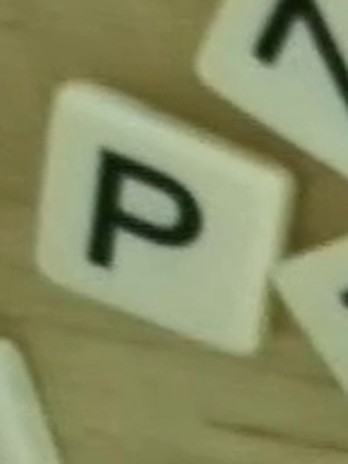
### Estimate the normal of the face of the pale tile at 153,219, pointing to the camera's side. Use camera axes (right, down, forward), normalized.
[-0.51, 0.33, -0.80]

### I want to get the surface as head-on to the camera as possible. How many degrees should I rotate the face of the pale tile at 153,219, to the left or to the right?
Turn it right by 33°

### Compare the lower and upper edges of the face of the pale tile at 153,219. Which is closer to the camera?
Upper

